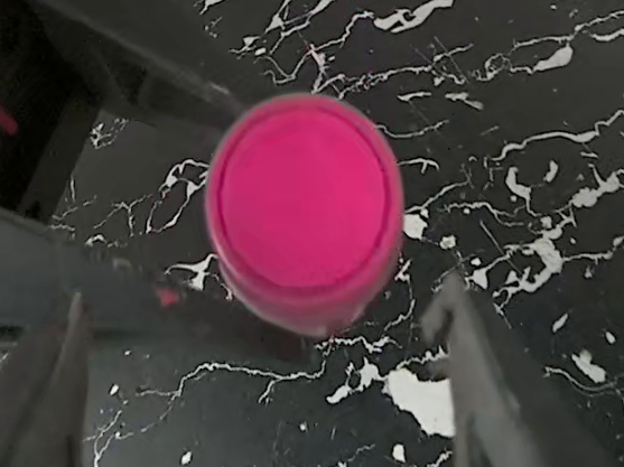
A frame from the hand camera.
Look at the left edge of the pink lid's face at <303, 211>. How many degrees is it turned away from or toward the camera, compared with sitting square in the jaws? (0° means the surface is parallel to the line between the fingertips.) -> 7° away
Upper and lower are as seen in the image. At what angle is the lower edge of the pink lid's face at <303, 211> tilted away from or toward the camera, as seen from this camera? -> 11° toward
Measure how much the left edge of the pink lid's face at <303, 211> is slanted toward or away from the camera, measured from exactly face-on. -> 5° away
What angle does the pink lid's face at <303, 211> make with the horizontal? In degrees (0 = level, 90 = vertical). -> 8°
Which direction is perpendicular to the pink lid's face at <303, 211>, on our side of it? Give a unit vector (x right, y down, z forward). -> x=-0.08, y=-0.16, z=-0.98
